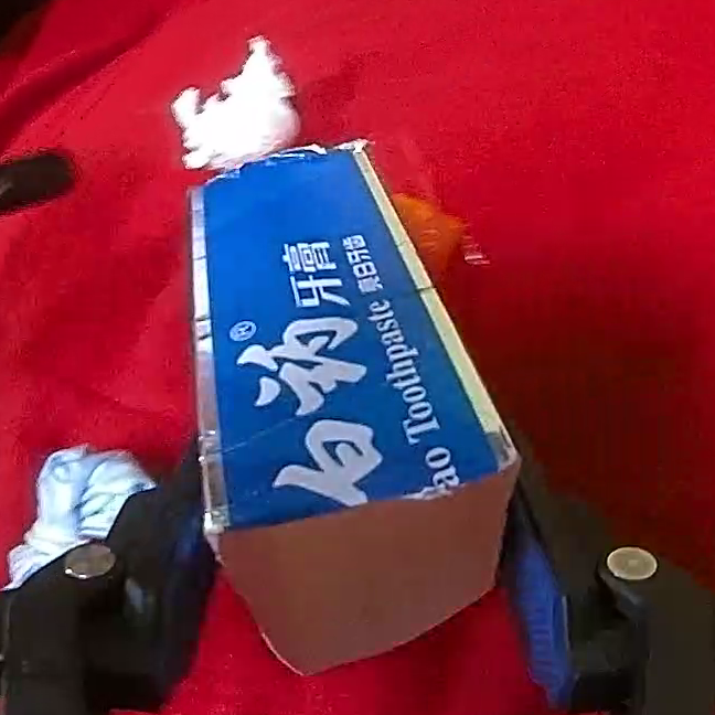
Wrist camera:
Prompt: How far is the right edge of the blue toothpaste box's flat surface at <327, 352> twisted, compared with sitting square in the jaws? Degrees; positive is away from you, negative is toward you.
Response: -6

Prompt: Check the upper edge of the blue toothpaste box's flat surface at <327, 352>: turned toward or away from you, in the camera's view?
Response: Away

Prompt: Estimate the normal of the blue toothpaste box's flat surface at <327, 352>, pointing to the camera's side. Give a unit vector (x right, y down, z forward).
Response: [-0.09, -0.71, -0.70]

